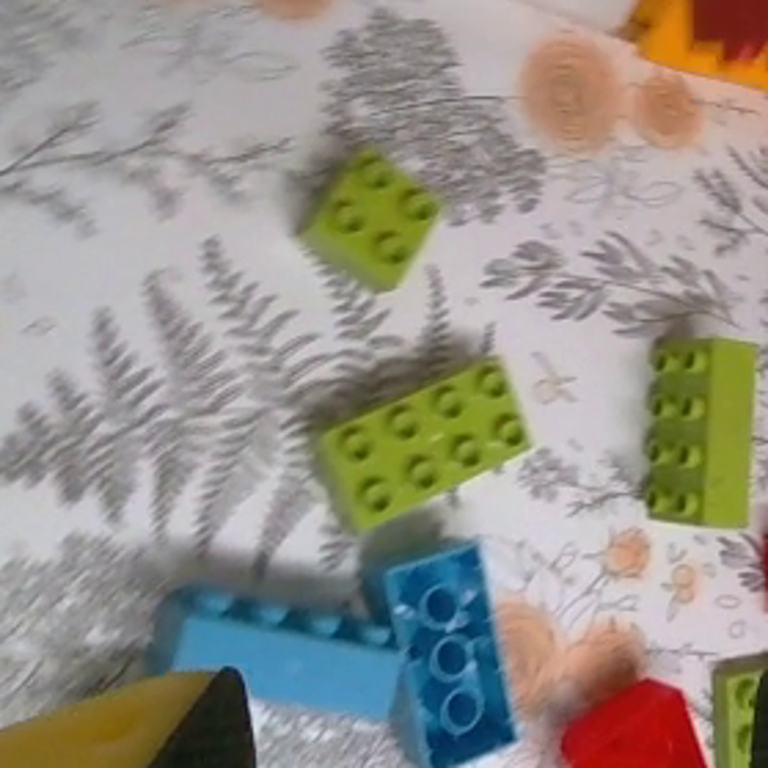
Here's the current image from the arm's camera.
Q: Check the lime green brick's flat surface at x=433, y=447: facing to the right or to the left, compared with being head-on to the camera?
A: to the right
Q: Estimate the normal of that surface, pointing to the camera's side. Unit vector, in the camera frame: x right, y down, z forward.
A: [0.36, -0.05, -0.93]
